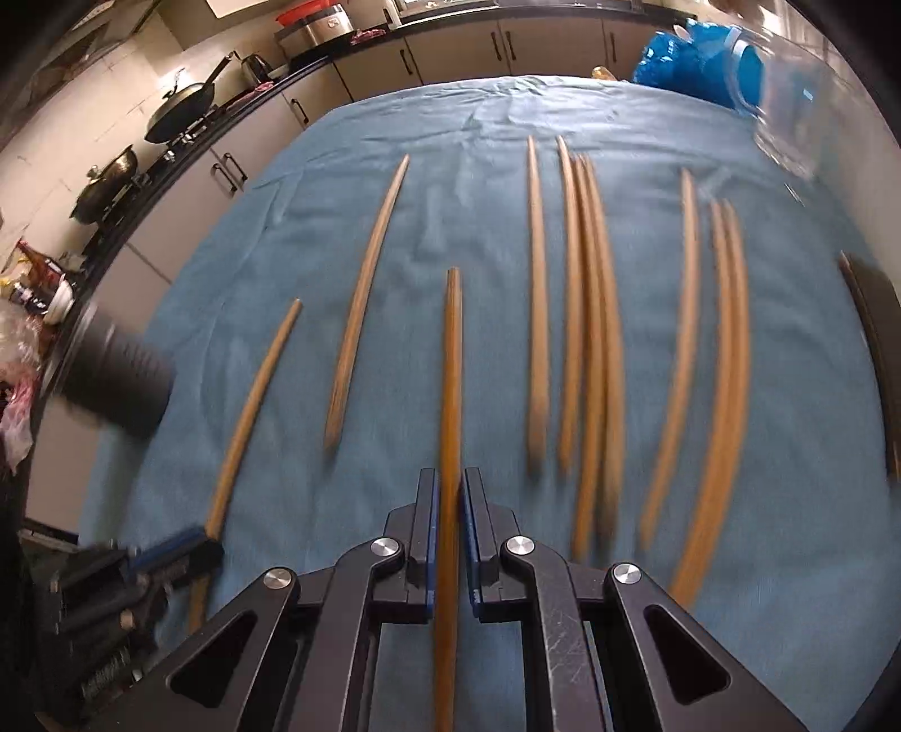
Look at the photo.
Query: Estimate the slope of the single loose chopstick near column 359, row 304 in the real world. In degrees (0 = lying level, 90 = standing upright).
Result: 0°
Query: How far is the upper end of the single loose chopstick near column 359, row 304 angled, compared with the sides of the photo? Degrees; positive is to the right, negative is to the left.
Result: 14
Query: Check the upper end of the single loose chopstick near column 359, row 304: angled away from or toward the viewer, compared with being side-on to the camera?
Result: Away
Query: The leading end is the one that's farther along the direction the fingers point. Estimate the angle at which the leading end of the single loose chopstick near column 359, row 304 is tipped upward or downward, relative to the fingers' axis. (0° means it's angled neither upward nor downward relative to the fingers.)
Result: Up by 51°
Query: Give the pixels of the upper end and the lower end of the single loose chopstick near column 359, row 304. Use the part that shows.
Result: column 404, row 155 and column 328, row 459
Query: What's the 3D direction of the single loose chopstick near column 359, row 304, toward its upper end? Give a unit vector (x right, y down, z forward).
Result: [0.06, -0.88, 0.46]
